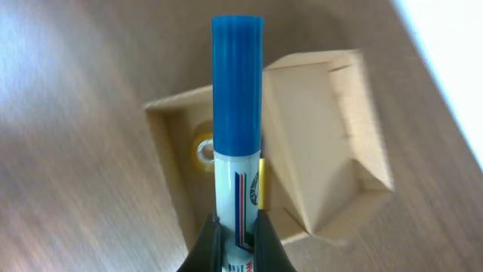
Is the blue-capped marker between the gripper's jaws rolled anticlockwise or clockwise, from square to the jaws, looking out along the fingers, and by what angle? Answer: 0°
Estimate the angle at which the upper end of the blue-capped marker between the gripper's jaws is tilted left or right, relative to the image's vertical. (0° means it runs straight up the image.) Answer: 0°
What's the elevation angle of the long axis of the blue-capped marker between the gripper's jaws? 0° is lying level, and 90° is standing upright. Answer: 12°
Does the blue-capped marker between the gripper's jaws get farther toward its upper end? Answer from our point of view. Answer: no
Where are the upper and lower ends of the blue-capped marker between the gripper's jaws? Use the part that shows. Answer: <237, 16> and <237, 270>
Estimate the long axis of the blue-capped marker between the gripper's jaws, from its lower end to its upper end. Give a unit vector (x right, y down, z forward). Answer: x=0.00, y=-0.98, z=-0.22
